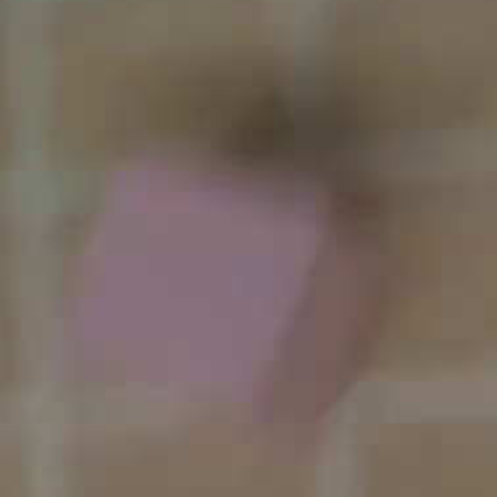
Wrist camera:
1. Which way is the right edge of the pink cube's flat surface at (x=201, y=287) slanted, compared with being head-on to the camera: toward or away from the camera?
toward
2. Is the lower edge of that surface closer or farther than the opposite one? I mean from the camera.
closer
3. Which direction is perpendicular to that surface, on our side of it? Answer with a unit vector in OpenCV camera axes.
x=-0.28, y=-0.25, z=-0.93
